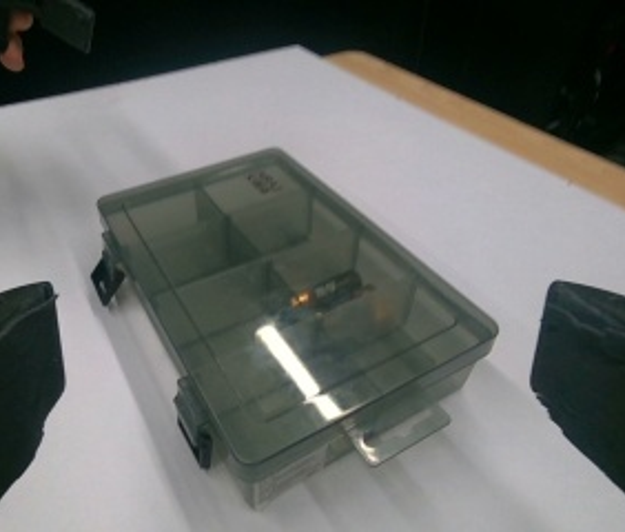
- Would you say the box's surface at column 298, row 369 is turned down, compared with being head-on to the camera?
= no
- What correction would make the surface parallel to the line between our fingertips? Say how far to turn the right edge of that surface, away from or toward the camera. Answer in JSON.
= {"turn": "none", "degrees": 0}
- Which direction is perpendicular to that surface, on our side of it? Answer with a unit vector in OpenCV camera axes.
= (0.09, -0.77, -0.63)
